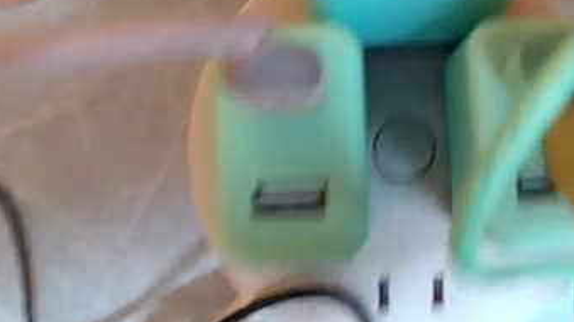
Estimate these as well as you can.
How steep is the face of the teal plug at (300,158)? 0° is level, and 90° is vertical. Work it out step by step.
Normal (right, down, forward): x=-0.07, y=0.02, z=-1.00
Up: x=-0.08, y=-0.01, z=-1.00
Result: 2°
